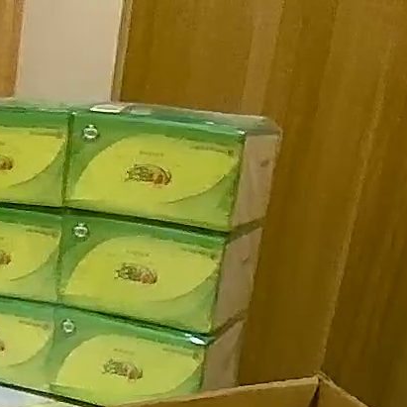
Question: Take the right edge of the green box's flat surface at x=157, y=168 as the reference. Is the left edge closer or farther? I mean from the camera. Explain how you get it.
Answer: Normal (right, down, forward): (-0.32, 0.08, -0.94)
Result: farther

